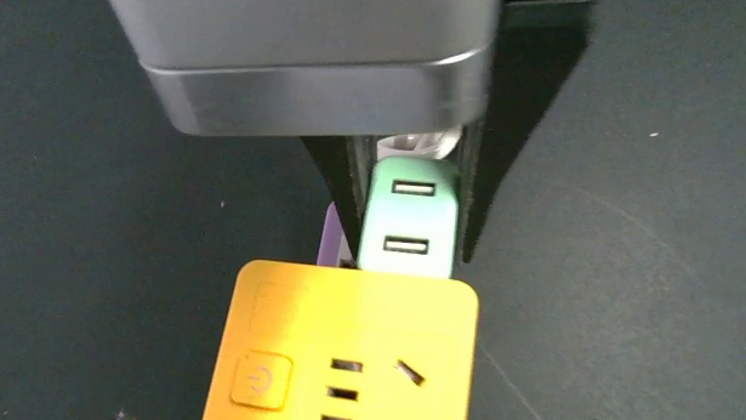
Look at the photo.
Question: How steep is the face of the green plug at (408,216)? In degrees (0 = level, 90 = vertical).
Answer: 1 degree

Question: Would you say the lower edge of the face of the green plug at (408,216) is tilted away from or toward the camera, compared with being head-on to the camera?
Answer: Toward

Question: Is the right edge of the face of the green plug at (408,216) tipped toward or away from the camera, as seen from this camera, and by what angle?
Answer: Toward by 1 degree

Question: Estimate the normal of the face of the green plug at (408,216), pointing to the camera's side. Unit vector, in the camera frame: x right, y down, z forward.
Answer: x=-0.08, y=-0.44, z=-0.89

